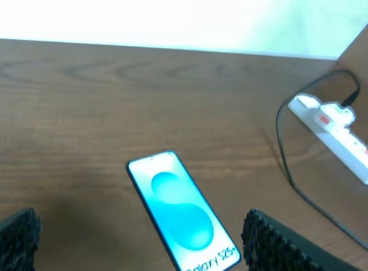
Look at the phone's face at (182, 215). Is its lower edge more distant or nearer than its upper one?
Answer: Nearer
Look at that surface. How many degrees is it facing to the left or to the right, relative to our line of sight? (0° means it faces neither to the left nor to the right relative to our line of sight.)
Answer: 22 degrees right
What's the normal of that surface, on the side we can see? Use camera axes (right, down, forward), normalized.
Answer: x=0.33, y=-0.65, z=-0.68
